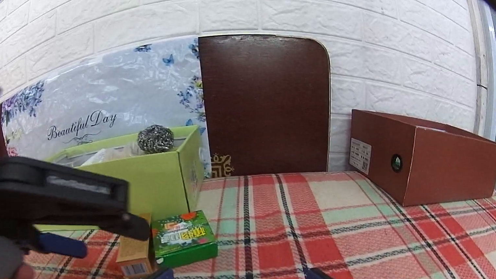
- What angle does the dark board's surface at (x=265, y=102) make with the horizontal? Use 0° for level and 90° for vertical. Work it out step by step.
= Normal (right, down, forward): (0.06, 0.17, -0.98)
Up: (-0.05, -0.96, -0.26)
Result: 85°
